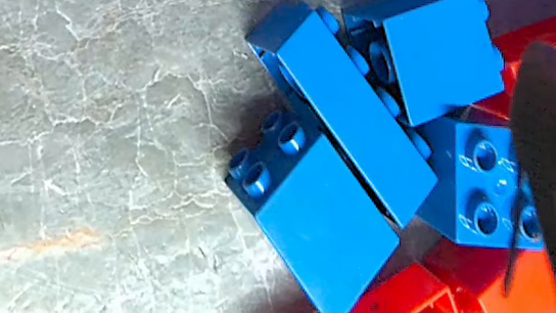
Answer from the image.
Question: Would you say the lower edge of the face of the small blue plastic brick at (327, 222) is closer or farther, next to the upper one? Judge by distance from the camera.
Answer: Farther

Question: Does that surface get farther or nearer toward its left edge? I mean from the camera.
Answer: Nearer

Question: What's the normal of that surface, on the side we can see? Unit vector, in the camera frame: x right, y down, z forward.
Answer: (0.36, 0.24, -0.90)

